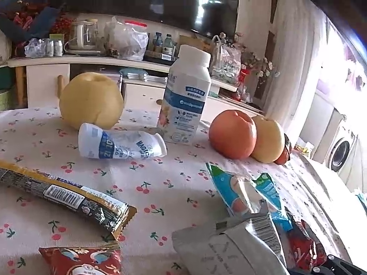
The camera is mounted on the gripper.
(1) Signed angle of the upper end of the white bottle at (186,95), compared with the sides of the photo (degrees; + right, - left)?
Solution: 13
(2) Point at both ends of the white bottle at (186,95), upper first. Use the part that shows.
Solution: (196,47) and (173,143)
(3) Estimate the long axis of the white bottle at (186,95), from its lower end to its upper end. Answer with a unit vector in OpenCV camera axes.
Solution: (0.31, -0.90, -0.29)
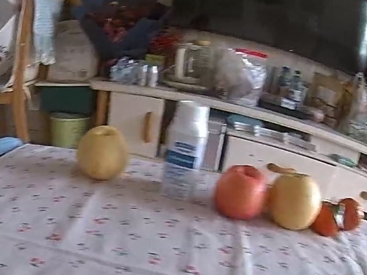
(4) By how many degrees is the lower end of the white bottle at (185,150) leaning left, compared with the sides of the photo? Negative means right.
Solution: 12
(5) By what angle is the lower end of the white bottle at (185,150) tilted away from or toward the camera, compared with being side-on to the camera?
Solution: away from the camera by 13°
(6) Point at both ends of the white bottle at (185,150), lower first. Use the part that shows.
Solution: (174,198) and (194,102)
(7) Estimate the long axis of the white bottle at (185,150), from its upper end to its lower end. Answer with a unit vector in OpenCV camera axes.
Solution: (-0.21, 0.96, 0.19)
